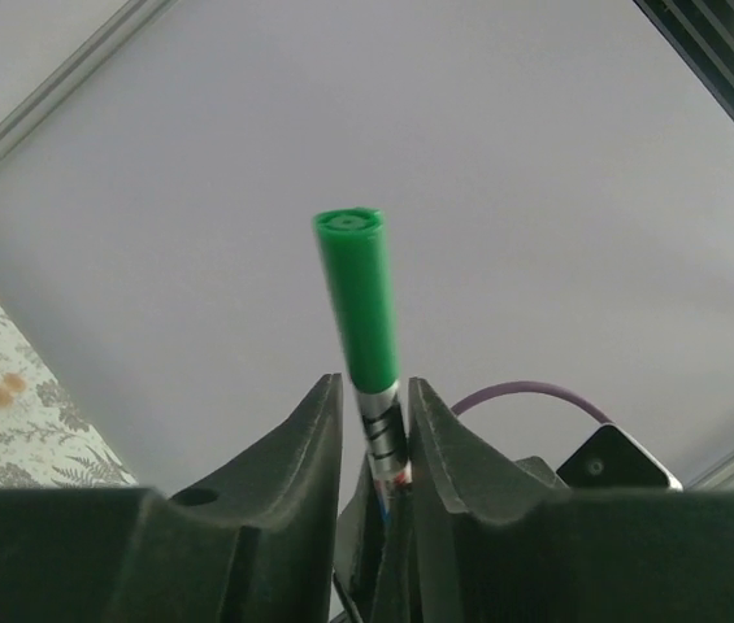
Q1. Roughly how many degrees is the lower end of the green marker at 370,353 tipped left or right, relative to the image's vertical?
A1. Right by 11 deg

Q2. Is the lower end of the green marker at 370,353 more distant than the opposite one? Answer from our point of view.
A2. Yes

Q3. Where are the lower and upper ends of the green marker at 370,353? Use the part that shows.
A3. 398,500 and 343,209

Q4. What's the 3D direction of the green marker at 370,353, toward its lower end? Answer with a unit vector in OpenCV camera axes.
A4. [0.13, 0.73, 0.67]

